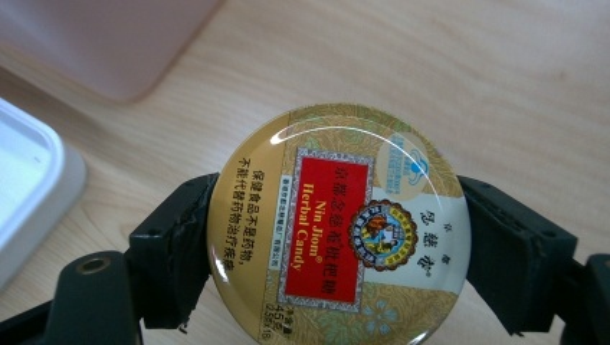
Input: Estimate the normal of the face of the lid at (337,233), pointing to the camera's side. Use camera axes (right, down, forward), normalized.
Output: (0.00, -0.15, -0.99)
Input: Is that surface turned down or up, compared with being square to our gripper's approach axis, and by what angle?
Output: up by 26 degrees
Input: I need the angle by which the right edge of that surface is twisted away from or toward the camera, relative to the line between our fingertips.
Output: 0 degrees
